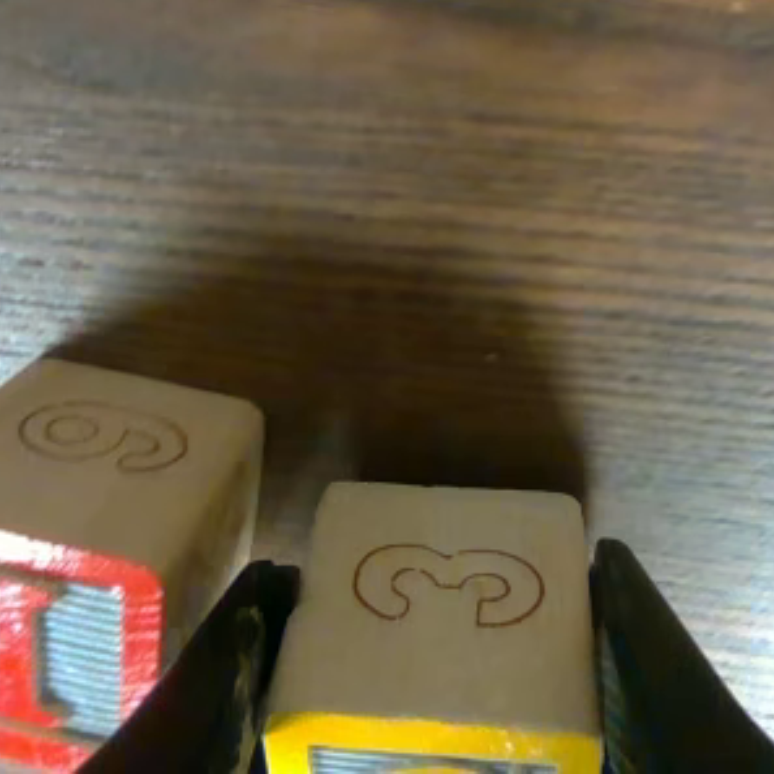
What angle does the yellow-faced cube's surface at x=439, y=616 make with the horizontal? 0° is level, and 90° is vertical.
79°
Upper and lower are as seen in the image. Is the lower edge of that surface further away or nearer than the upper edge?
nearer
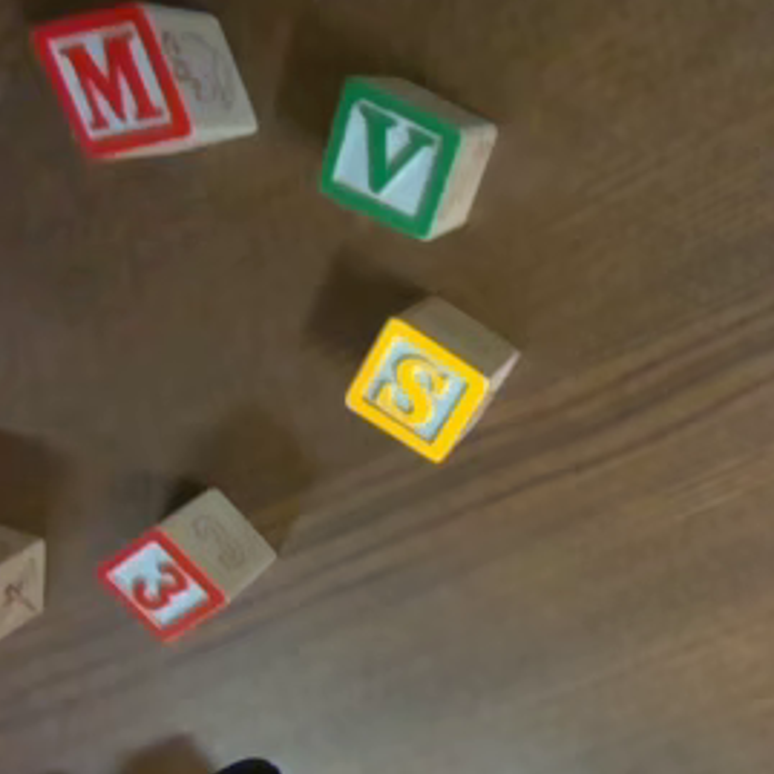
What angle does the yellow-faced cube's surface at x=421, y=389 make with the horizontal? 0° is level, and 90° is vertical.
2°
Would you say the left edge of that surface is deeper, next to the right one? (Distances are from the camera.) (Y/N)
Y
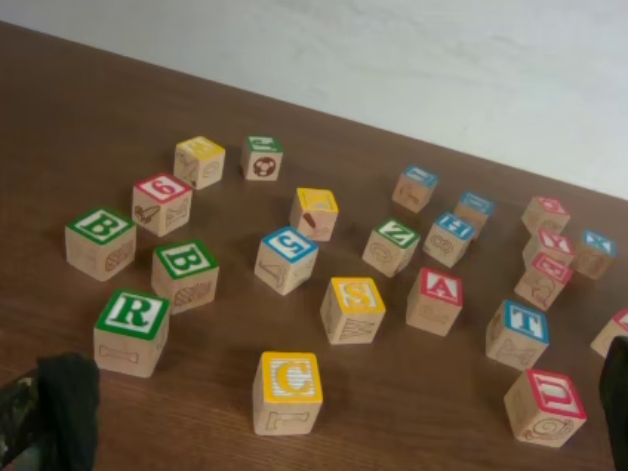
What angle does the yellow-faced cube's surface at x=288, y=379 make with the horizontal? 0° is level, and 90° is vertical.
2°
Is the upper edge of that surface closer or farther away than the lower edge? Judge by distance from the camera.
farther away
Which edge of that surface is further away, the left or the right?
right
